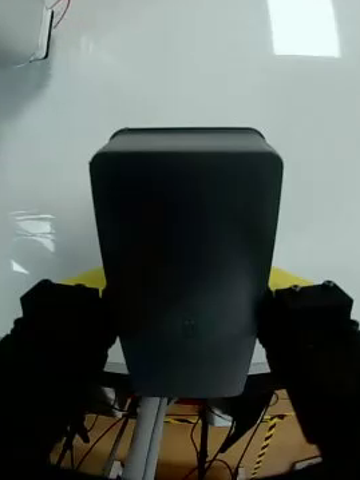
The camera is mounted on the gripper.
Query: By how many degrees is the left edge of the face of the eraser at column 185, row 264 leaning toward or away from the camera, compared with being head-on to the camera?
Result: Toward by 1°
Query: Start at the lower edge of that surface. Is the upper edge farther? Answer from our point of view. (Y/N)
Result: N
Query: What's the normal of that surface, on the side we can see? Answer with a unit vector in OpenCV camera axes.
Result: (0.00, 0.50, -0.87)
